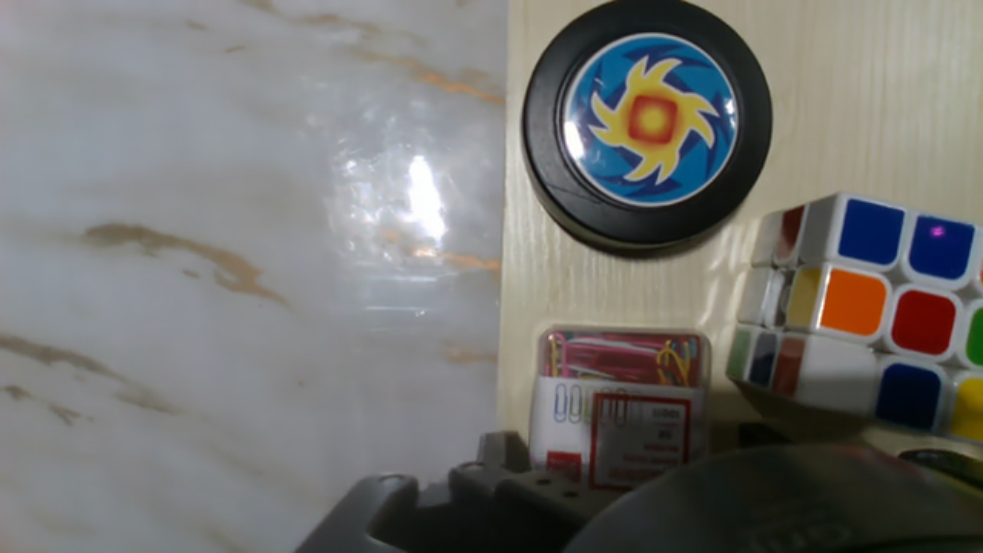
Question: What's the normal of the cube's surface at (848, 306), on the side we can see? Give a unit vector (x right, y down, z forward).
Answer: (-0.02, -0.02, -1.00)

